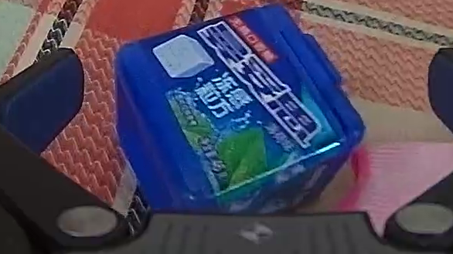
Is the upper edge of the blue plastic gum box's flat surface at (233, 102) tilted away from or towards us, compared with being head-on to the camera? Away from us
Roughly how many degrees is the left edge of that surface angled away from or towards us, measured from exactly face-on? 8° towards us
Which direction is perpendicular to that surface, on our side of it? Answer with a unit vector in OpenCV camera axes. x=0.11, y=-0.42, z=-0.90
